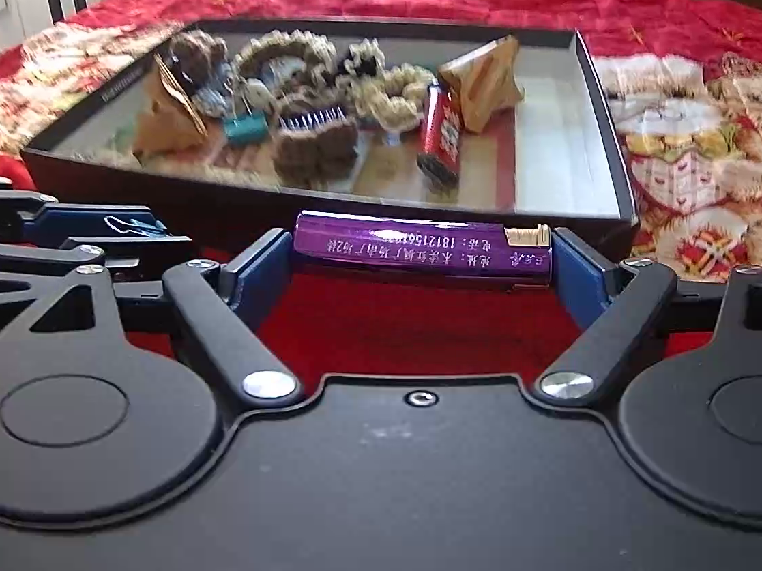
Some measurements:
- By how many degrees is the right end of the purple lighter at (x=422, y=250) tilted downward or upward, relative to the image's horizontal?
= down by 7 degrees
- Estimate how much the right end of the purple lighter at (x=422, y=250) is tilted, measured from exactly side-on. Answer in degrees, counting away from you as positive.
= -5
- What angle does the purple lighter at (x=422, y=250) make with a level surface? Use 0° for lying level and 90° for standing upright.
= 3 degrees
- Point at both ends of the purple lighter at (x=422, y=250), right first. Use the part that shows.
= (x=551, y=263) and (x=294, y=230)
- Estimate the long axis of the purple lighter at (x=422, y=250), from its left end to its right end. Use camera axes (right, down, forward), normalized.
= [0.98, 0.15, -0.15]
